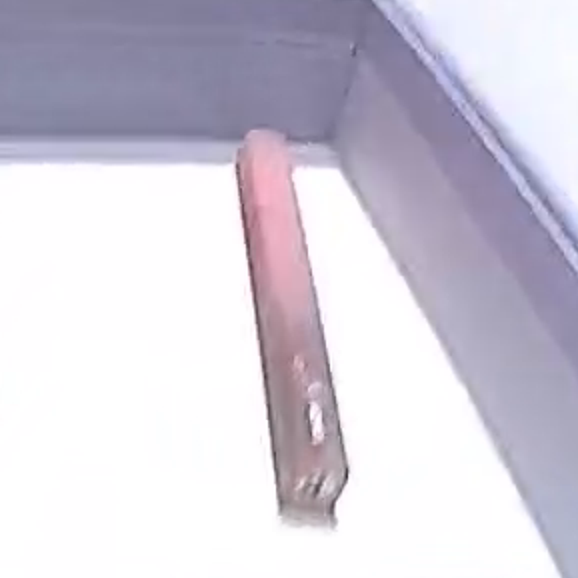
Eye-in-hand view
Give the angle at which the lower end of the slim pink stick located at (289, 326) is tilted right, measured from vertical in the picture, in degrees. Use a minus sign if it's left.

9

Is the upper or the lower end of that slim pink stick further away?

upper

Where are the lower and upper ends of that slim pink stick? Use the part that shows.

(318, 521) and (256, 132)

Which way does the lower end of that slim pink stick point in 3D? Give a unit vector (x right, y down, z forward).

(0.11, 0.65, -0.75)

